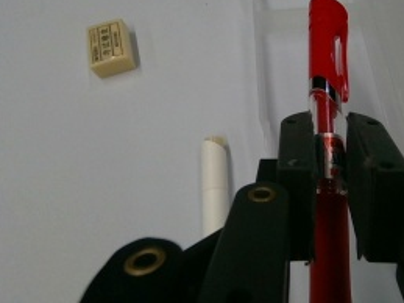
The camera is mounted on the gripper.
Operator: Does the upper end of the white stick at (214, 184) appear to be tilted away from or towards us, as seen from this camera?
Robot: Away.
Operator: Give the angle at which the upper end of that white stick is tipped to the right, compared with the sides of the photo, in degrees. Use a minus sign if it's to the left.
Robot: -1
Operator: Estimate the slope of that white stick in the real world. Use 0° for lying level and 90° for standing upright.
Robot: 6 deg.
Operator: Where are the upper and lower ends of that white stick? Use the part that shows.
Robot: (213, 136) and (215, 234)
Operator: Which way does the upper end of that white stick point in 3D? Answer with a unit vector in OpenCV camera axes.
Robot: [-0.02, -0.96, 0.29]
